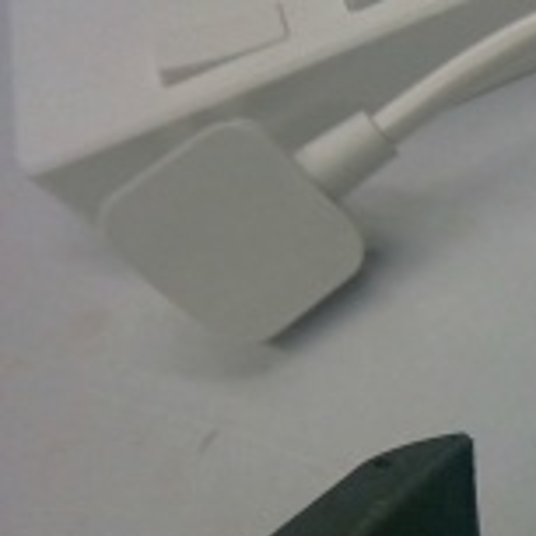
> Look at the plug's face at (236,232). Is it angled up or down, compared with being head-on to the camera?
Down.
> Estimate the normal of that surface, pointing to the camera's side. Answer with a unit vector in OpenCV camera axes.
[-0.03, 0.24, -0.97]
